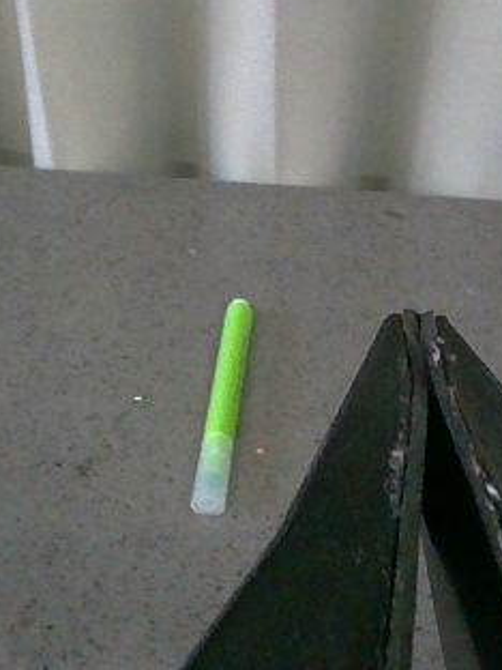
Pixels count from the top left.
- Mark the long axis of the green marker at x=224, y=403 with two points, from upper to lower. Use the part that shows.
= x=241, y=299 and x=206, y=514
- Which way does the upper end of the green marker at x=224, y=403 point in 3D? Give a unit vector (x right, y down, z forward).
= (0.10, -0.71, 0.69)
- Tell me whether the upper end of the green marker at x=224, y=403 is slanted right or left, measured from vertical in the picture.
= Right
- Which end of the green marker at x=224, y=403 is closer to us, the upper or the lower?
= The lower end
